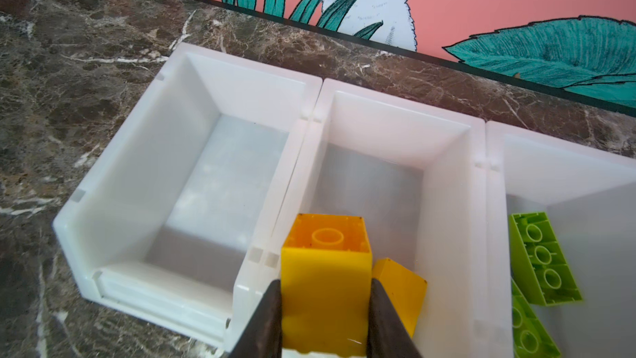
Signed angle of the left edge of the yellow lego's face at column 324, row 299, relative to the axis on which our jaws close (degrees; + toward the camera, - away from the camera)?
-5

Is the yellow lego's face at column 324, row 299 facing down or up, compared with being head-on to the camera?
down

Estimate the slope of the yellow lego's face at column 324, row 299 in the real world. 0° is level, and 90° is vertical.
28°

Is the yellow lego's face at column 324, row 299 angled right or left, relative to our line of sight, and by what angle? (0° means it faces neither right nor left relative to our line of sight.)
4° left

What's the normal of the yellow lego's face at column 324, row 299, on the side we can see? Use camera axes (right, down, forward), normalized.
[-0.09, 0.11, -0.99]

